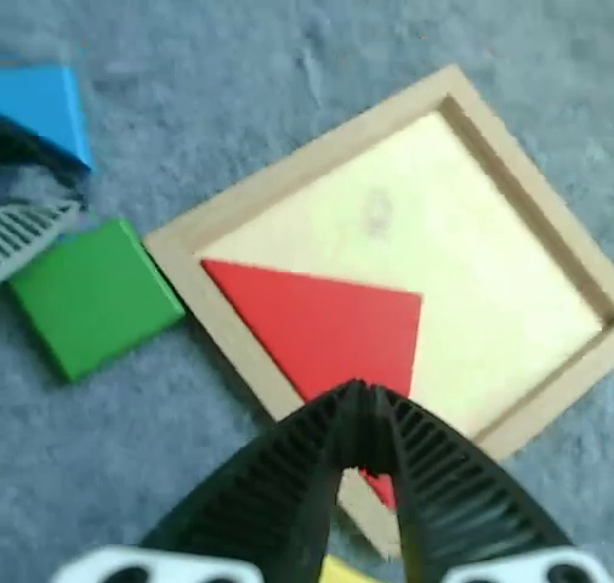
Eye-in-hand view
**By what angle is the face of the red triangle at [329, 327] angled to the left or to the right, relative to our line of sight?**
6° to the right

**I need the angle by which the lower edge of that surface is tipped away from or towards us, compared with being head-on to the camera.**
7° towards us

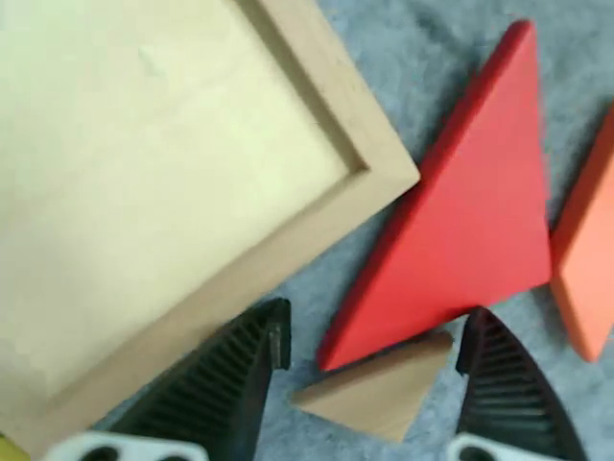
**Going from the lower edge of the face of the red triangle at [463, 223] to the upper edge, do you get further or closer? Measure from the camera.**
closer

